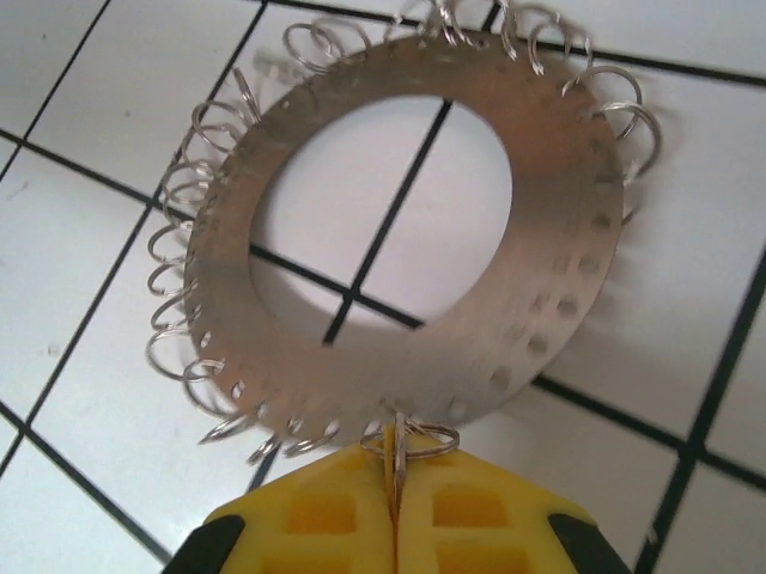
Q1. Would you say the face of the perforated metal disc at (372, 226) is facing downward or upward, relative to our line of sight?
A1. up

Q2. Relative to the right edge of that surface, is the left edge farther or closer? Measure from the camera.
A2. farther

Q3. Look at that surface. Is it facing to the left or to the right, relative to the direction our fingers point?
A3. left

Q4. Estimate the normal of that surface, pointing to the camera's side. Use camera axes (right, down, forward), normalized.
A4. (-0.31, -0.26, -0.91)

